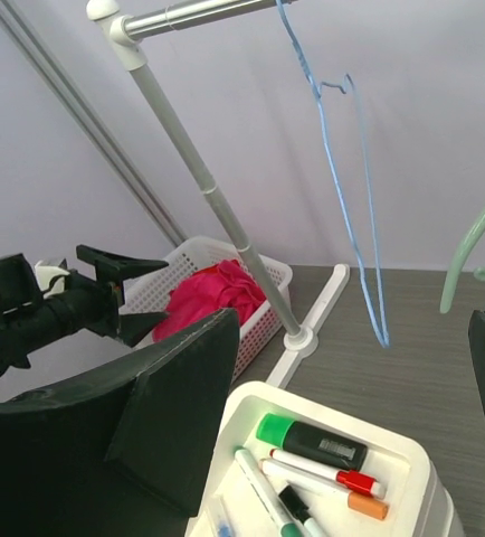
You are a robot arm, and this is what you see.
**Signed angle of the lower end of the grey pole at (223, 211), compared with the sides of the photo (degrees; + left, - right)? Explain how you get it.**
Ends: lower (297, 334); upper (138, 67)
Result: -31

